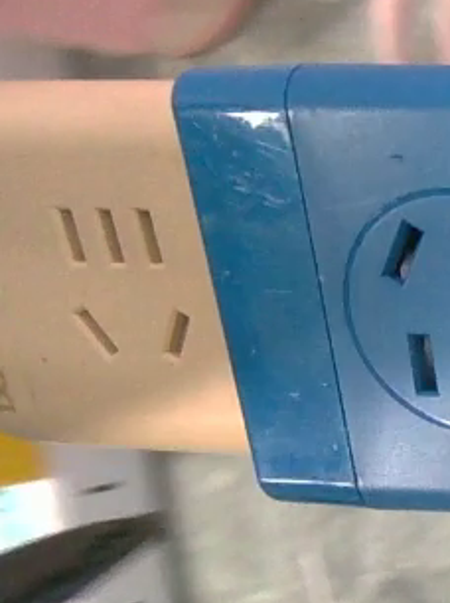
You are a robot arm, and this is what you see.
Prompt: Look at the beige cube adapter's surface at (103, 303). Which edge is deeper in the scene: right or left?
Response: the left edge

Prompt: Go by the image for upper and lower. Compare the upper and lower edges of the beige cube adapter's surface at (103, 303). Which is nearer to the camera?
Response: the upper edge

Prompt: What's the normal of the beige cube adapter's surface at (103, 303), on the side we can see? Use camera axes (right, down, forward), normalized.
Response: [-0.68, 0.18, -0.71]

